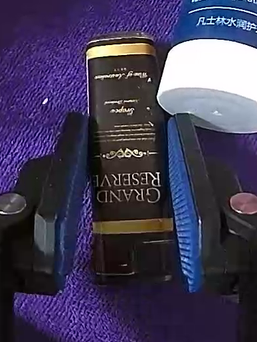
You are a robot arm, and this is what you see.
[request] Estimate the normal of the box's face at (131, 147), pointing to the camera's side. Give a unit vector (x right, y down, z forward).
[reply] [-0.04, -0.13, -0.99]
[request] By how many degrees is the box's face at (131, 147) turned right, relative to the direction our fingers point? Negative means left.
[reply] -3
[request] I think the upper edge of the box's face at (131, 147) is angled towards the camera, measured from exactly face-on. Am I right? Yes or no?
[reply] No.
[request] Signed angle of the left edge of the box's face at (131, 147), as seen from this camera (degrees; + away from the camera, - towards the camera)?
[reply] 2
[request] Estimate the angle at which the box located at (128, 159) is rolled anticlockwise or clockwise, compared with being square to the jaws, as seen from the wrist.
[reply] 4° anticlockwise.
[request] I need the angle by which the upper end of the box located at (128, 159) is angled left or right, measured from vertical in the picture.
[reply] 3° left.
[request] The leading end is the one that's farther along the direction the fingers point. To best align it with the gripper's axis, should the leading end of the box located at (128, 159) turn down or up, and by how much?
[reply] Turn it 46° down.
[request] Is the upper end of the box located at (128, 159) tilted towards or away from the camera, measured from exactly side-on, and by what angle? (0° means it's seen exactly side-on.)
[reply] 10° away from the camera.
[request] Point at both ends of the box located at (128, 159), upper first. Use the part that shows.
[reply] (121, 34) and (136, 283)
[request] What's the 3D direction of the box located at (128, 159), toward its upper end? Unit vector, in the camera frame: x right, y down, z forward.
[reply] [-0.06, -0.99, 0.13]
